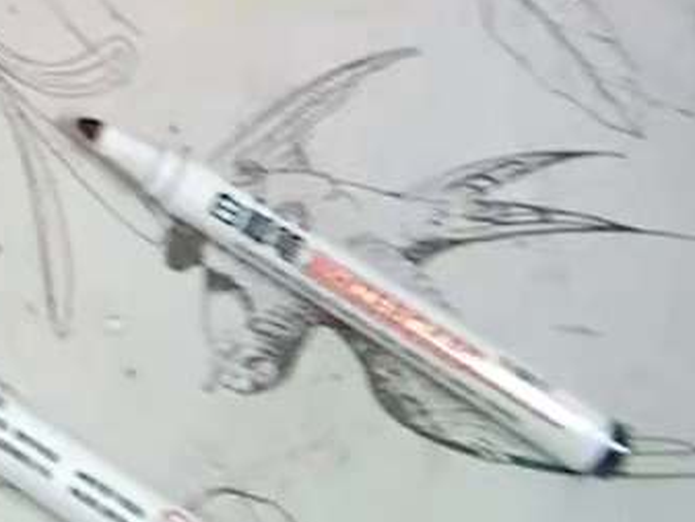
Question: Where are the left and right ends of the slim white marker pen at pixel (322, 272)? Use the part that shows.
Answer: (76, 119) and (625, 460)

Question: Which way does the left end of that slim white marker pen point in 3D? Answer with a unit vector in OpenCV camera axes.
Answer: [-0.84, -0.46, -0.27]

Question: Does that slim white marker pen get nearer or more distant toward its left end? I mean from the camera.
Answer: Nearer.

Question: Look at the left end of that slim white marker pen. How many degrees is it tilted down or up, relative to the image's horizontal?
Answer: Up by 32 degrees.

